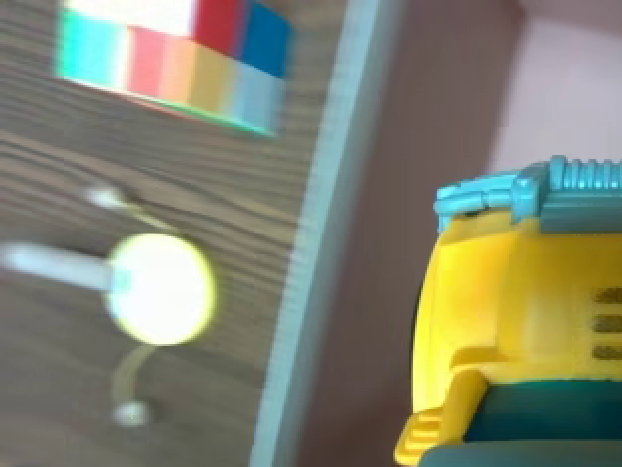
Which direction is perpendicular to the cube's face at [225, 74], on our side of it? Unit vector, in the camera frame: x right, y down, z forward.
(0.76, 0.23, -0.60)

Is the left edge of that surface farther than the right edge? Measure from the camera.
no

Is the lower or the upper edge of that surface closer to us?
upper

